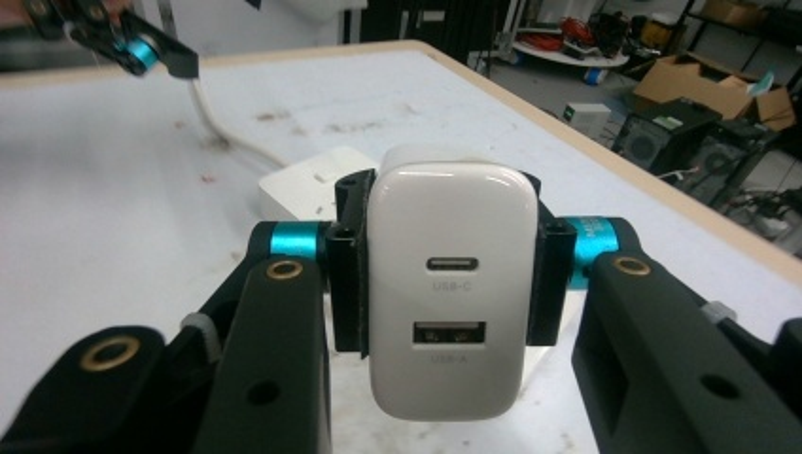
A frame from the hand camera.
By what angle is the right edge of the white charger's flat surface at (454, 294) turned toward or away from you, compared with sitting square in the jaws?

2° toward me.

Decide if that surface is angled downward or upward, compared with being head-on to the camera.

Downward.

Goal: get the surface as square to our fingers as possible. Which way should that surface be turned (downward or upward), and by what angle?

Turn it 3° downward.

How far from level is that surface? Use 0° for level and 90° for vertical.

63°.

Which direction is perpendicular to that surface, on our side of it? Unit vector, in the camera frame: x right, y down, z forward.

x=-0.02, y=0.24, z=-0.97

